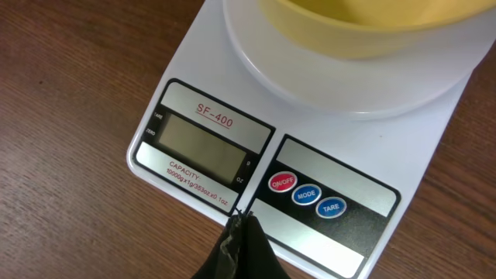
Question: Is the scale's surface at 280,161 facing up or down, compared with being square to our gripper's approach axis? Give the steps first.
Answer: Normal (right, down, forward): x=-0.13, y=-0.03, z=-0.99
Fingers: x=0.01, y=-0.44, z=0.90
Result: up

